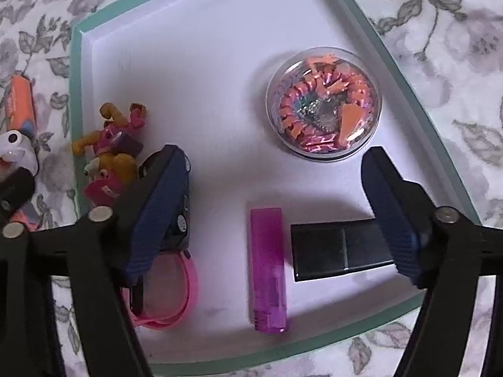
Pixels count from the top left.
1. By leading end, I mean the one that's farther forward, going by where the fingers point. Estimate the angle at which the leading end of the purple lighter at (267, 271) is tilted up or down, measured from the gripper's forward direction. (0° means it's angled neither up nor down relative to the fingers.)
up by 44°
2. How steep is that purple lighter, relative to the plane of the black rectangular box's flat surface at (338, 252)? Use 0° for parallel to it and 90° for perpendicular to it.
1°
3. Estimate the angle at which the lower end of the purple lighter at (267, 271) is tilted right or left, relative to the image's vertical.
right by 2°
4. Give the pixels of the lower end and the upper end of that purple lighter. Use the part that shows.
(269, 334) and (265, 207)
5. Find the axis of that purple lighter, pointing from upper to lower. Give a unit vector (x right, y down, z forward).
(0.01, 0.99, -0.16)
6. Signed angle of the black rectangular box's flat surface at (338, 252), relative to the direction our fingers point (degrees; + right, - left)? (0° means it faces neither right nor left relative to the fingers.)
-7
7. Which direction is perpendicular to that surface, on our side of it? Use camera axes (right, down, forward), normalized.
(-0.14, -0.15, -0.98)
